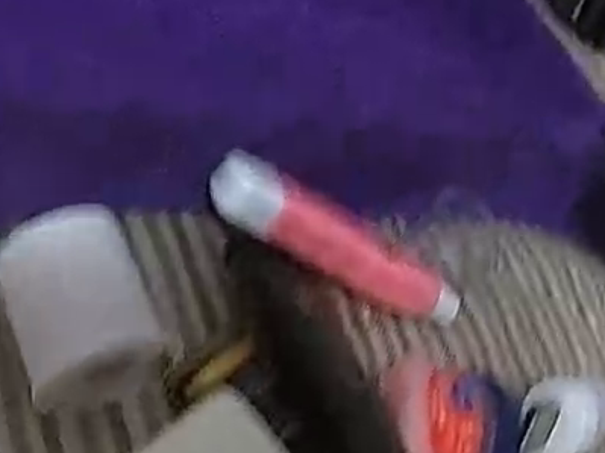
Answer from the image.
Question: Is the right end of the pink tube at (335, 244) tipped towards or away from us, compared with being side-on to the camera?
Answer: away

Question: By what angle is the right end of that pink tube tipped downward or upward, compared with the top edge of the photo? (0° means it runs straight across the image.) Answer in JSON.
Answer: {"direction": "down", "degrees": 31}

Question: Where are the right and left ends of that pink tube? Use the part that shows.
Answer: (454, 317) and (214, 174)

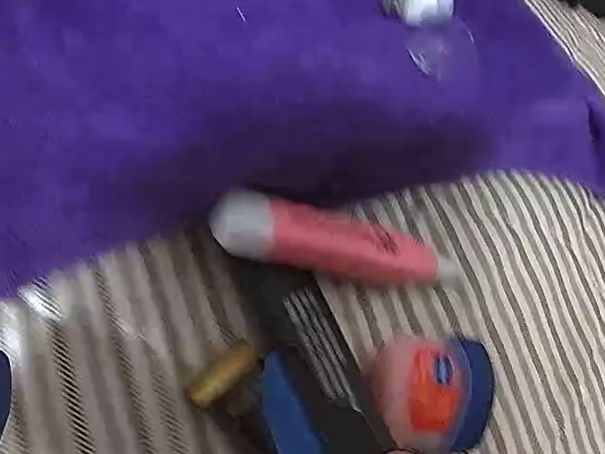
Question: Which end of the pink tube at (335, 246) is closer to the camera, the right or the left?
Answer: left

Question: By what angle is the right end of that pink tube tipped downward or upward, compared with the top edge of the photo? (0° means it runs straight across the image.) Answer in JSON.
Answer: {"direction": "down", "degrees": 14}

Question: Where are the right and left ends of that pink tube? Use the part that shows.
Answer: (458, 277) and (211, 215)

